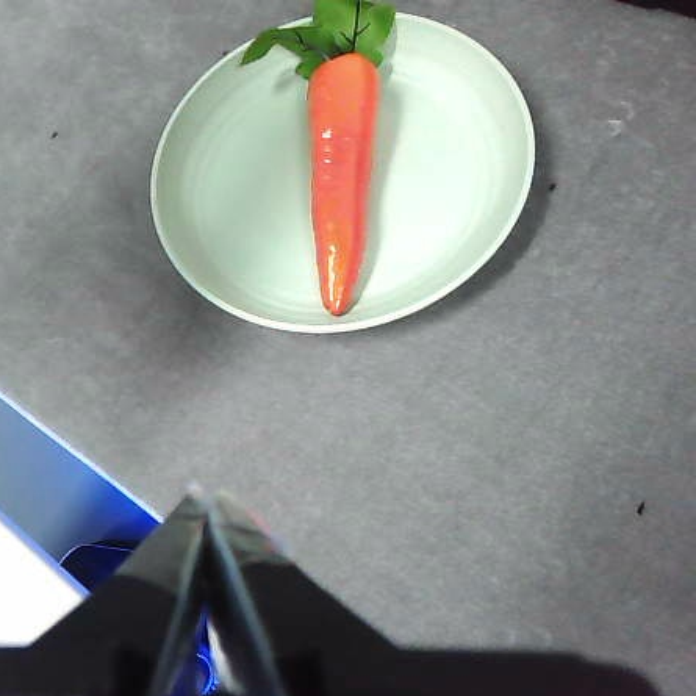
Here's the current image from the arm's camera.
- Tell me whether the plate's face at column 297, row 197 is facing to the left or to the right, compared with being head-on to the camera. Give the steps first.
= Normal (right, down, forward): x=-0.10, y=-0.39, z=-0.92
Result: left
